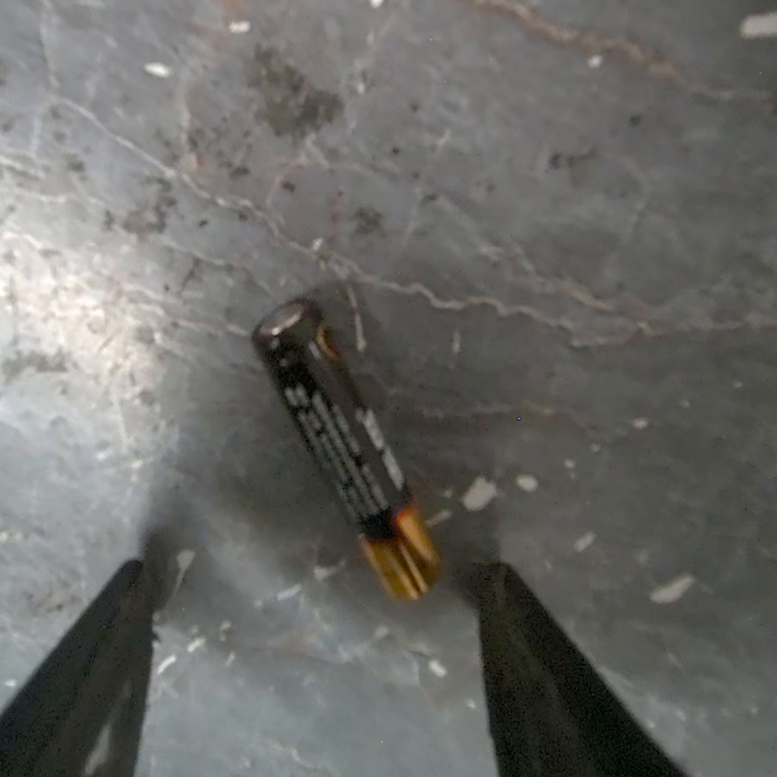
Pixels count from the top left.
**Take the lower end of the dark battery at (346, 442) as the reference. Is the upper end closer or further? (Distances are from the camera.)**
closer

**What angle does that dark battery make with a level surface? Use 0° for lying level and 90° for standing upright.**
2 degrees

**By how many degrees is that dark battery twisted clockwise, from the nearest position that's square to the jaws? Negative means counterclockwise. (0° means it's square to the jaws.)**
-27

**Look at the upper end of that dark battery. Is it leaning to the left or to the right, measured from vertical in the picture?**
left

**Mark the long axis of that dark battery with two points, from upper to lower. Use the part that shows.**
(278, 308) and (423, 595)

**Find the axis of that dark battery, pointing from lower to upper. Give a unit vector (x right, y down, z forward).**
(-0.41, -0.80, -0.43)

